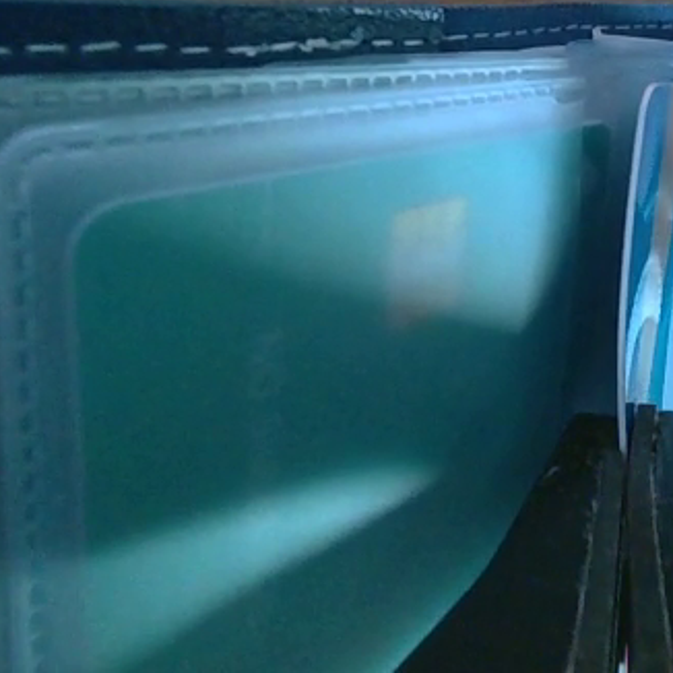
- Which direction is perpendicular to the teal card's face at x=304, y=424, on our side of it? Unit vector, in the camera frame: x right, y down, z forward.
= (0.50, 0.39, -0.77)
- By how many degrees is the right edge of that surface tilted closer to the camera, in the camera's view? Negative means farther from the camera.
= -33
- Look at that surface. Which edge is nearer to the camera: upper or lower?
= the upper edge
